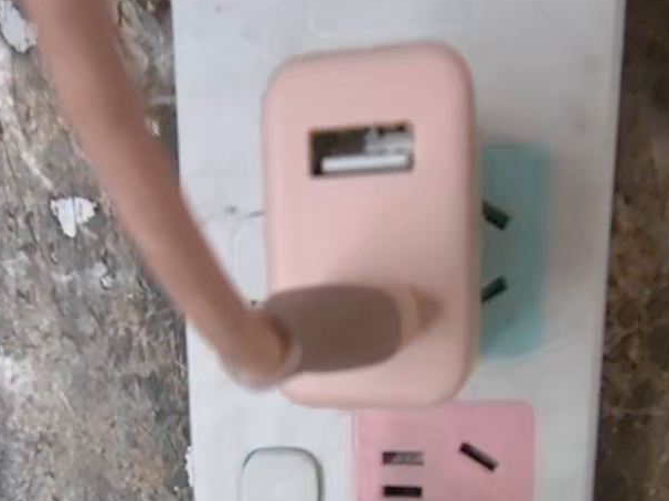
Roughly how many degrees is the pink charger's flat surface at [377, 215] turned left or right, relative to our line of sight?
5° left
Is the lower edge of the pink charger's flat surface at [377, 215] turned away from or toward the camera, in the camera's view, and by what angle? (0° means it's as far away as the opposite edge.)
5° toward
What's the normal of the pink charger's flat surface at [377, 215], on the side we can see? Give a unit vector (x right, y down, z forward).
[-0.15, -0.04, -0.99]
